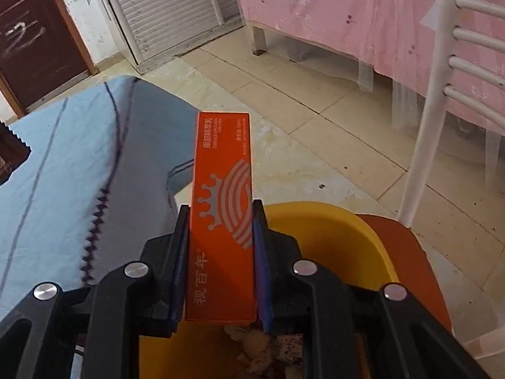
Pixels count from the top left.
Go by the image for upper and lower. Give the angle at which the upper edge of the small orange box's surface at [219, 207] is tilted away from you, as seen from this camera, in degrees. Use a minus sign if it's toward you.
22
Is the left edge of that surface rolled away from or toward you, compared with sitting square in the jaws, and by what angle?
away by 1°
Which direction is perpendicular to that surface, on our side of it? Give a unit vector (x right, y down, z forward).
[0.09, -0.43, -0.90]
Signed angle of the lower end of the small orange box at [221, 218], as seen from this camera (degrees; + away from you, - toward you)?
-23
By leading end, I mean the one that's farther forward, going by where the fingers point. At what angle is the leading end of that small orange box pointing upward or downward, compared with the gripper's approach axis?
up by 40°
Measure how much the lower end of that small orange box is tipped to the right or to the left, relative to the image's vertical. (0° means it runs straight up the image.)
left by 1°
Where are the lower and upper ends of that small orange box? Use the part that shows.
[219, 324] and [222, 112]
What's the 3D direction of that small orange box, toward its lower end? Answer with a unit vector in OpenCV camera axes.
[0.04, 0.90, -0.43]
